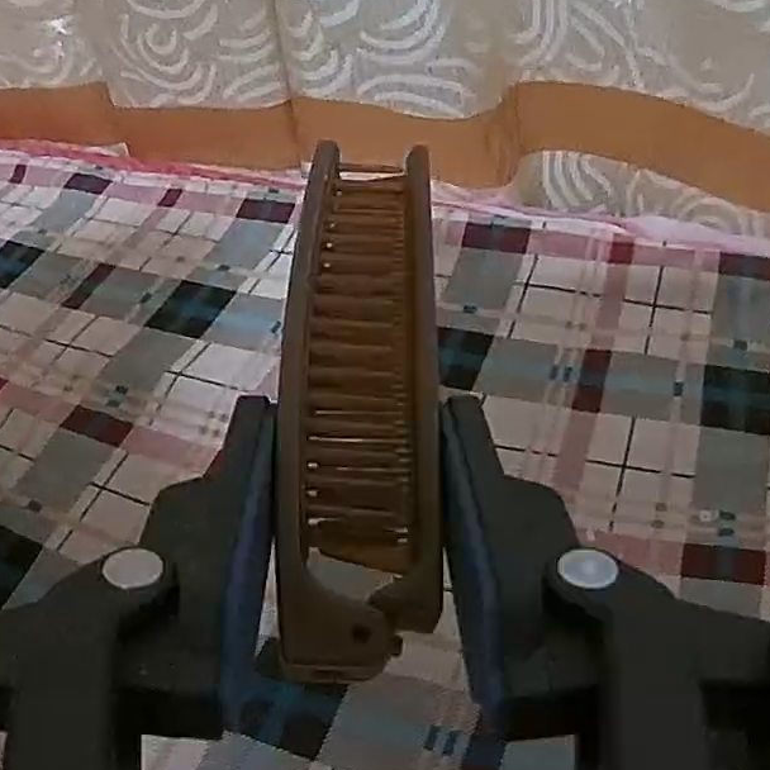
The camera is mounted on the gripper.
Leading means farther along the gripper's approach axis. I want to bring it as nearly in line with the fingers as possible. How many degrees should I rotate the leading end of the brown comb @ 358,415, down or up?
Turn it 34 deg down.
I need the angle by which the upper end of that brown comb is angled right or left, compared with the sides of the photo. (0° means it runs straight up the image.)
1 deg right.
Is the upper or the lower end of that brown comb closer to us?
Lower.
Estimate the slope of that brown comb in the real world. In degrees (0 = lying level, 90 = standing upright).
14 deg.
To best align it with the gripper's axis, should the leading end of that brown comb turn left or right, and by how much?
Turn it 1 deg left.
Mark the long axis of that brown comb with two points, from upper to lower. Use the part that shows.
362,143 and 354,684
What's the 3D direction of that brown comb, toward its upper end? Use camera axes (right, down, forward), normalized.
x=-0.01, y=-0.88, z=0.48
